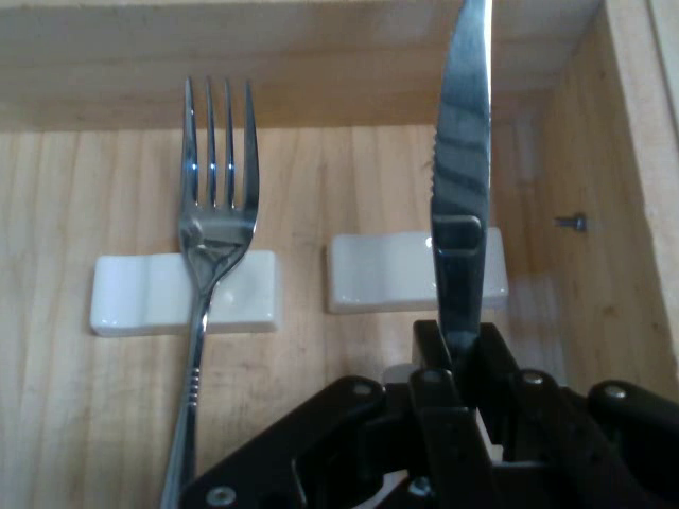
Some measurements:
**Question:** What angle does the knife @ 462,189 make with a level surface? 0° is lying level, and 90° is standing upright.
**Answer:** 31°

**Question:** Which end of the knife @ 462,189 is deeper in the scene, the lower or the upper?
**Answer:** Lower

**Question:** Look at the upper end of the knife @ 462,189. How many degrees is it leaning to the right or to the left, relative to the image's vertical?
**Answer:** 1° right

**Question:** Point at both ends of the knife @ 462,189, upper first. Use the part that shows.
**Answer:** 467,0 and 458,366

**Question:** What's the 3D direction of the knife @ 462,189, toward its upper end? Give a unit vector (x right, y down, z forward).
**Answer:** (-0.02, -0.97, -0.23)

